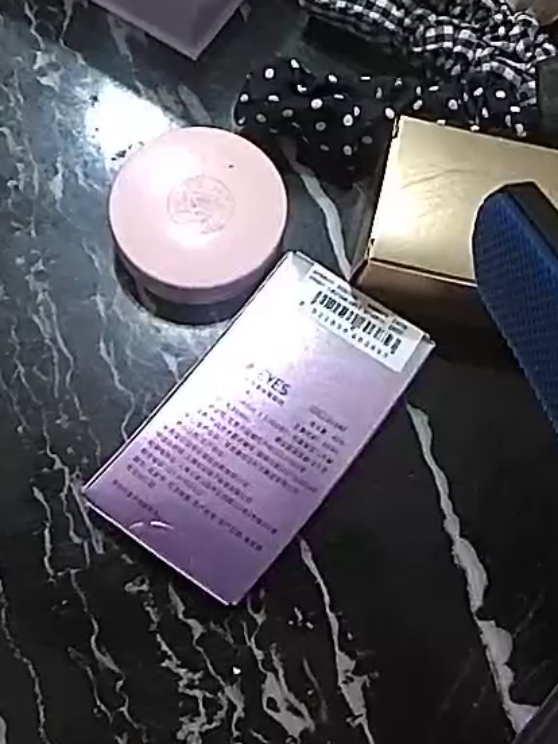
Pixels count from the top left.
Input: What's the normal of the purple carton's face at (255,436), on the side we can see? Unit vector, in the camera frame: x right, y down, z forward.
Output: x=0.13, y=-0.18, z=-0.98
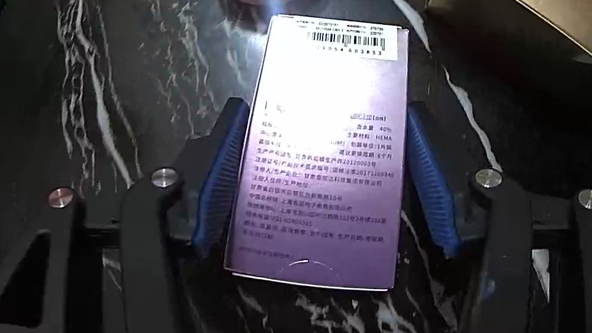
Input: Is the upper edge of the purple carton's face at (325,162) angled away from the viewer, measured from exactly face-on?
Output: Yes
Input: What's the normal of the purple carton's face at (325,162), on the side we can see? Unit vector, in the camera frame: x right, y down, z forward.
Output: x=-0.04, y=-0.14, z=-0.99
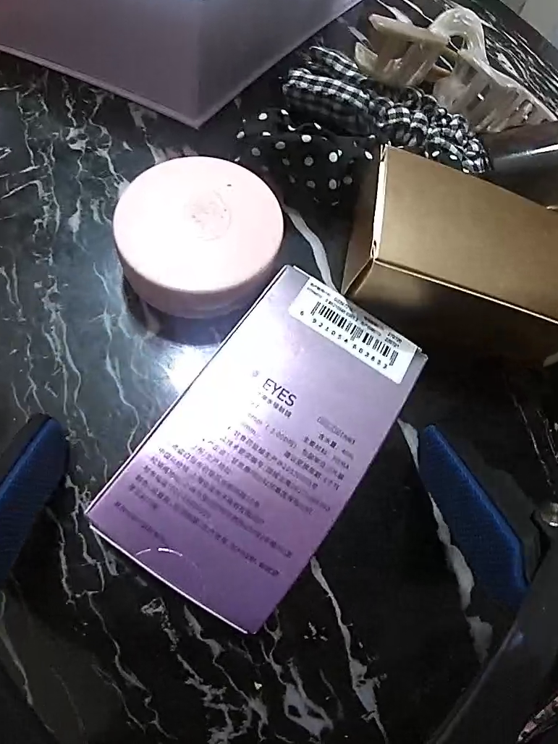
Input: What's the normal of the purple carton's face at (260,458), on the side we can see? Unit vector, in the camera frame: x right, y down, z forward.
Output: x=0.20, y=-0.29, z=-0.94
